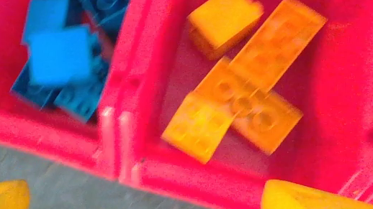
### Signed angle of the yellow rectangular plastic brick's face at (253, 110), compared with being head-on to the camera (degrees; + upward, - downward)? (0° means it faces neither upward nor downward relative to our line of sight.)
10

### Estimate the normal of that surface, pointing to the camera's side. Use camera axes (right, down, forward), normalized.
[0.02, -0.19, -0.98]

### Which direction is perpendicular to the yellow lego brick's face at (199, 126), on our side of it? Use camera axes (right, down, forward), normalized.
[0.03, -0.07, -1.00]

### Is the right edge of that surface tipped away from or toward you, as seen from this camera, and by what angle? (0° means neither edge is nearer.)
away by 4°

